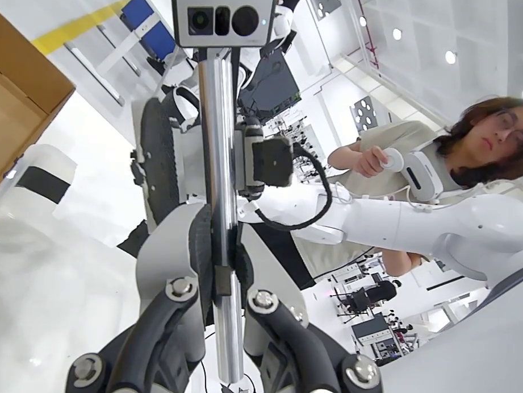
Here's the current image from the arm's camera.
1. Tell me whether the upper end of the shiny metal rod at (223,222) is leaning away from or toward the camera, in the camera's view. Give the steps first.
Ends: upper (214,58); lower (232,382)
Axis, lower to upper (right, down, forward): x=-0.03, y=-1.00, z=-0.09
Result: toward
